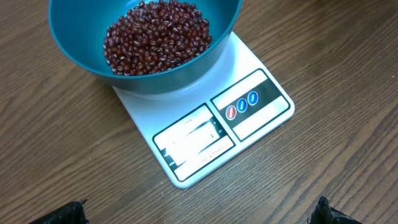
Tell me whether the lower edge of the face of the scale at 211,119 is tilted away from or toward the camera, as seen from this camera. Toward.
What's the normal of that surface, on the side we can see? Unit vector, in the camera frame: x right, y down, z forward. x=-0.04, y=-0.33, z=-0.94
